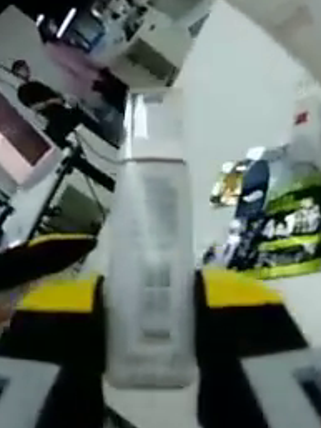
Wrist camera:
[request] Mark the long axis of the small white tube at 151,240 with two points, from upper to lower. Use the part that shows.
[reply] 154,90 and 148,388
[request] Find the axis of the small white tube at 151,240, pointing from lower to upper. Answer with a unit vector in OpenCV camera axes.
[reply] (0.01, -0.92, 0.38)
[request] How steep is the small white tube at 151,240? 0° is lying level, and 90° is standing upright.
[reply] 17°
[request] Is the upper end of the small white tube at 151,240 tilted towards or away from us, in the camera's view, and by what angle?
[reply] away by 22°
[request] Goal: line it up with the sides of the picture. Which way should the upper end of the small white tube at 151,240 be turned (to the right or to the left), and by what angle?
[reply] turn it left by 1°
